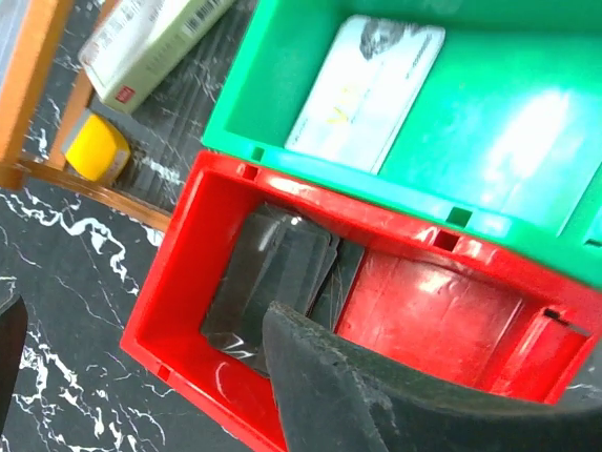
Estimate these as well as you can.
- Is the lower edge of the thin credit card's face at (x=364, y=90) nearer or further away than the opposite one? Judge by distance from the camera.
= Nearer.
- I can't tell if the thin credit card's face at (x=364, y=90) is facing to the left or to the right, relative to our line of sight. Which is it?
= Left.
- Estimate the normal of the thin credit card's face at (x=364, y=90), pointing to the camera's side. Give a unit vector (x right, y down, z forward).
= (-0.29, -0.16, -0.94)
